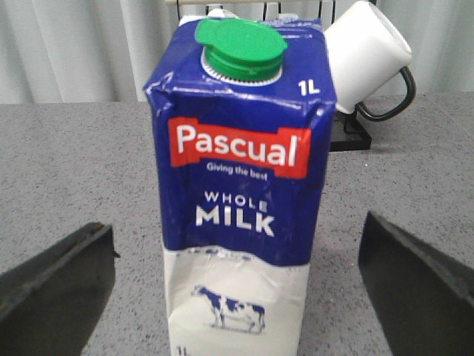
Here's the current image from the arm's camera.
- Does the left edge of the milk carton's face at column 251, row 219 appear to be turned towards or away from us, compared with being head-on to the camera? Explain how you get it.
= Normal (right, down, forward): (-0.22, 0.50, -0.84)
Result: Away.
